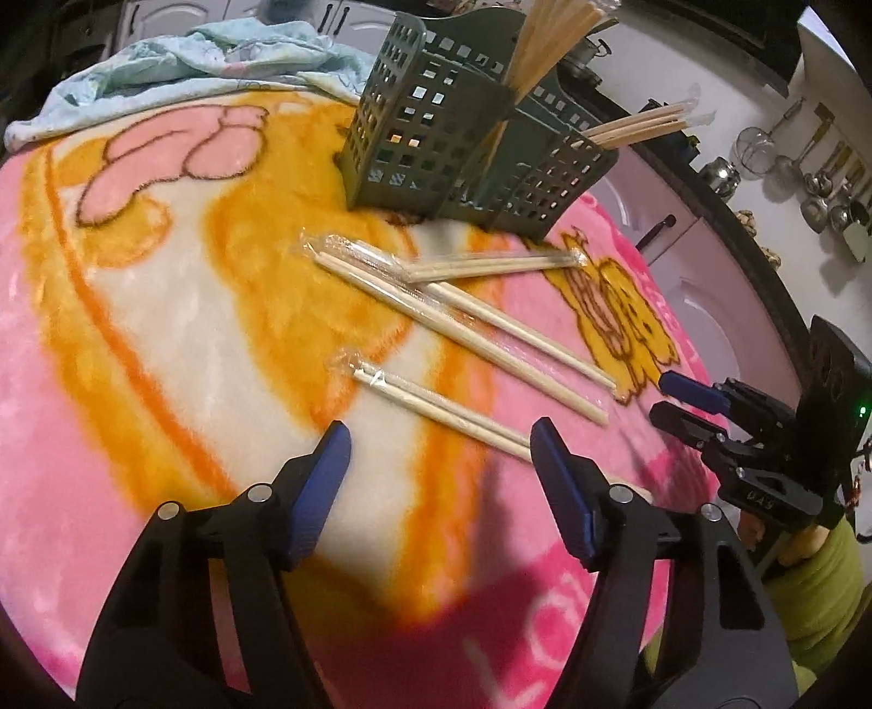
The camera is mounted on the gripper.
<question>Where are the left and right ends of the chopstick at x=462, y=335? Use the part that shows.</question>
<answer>x=313, y=252 and x=608, y=422</answer>
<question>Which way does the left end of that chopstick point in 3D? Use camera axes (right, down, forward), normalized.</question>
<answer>(-0.86, -0.47, -0.18)</answer>
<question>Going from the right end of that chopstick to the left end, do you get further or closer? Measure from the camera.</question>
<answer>closer</answer>
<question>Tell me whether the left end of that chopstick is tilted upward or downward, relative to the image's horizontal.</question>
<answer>upward</answer>
